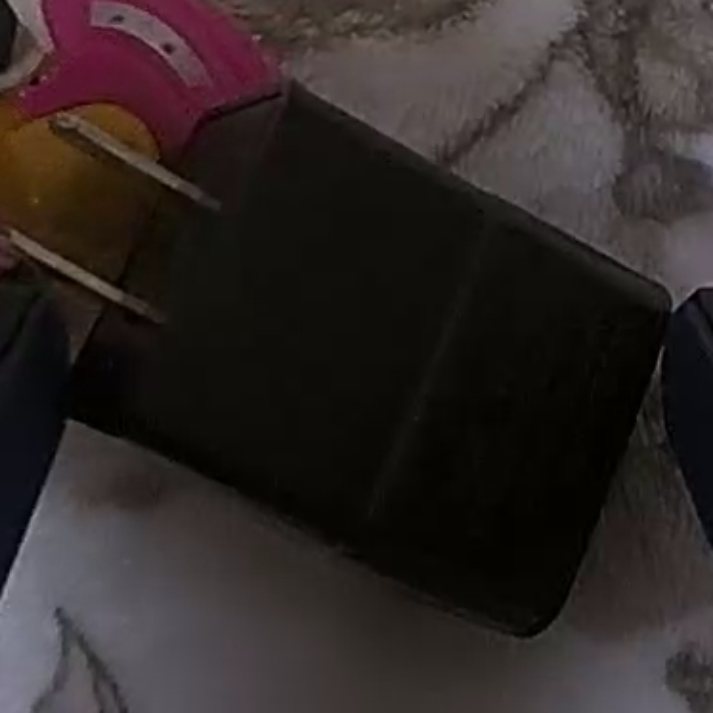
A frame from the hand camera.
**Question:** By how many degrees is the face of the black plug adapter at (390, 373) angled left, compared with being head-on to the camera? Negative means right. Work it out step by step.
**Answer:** Normal (right, down, forward): x=0.35, y=-0.02, z=-0.94
Result: -22

